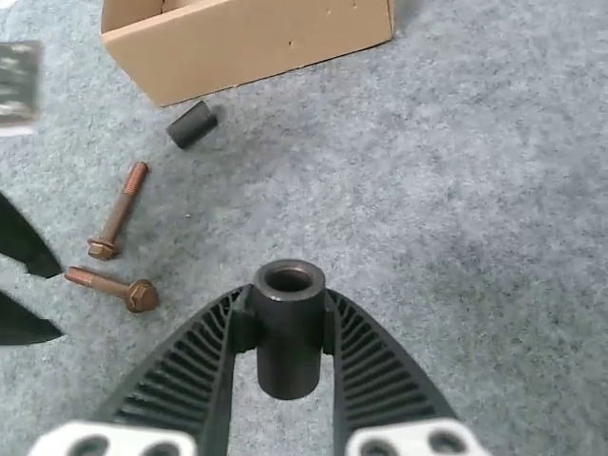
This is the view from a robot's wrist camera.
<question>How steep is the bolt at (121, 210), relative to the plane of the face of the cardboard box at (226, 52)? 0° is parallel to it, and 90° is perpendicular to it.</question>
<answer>73°</answer>
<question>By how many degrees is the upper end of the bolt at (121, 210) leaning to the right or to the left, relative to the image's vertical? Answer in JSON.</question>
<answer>{"direction": "right", "degrees": 26}</answer>
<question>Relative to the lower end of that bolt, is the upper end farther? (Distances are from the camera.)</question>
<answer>yes</answer>
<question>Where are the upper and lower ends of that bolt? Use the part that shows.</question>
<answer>(143, 163) and (98, 259)</answer>
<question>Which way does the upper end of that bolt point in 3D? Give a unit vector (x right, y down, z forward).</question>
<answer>x=0.21, y=-0.87, z=0.45</answer>
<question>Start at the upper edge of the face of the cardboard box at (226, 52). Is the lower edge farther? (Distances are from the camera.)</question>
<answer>yes</answer>
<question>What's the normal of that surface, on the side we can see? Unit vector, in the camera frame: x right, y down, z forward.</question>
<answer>x=0.08, y=0.91, z=-0.41</answer>
